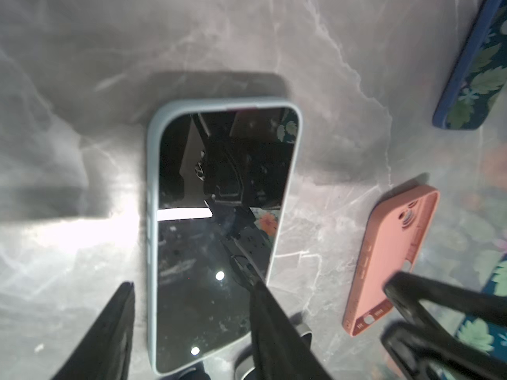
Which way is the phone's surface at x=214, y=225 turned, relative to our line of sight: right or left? right
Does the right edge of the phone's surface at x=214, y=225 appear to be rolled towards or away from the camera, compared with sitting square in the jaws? away
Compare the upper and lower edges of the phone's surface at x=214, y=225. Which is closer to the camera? upper
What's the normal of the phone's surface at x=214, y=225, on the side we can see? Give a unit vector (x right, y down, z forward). x=0.58, y=0.50, z=-0.64
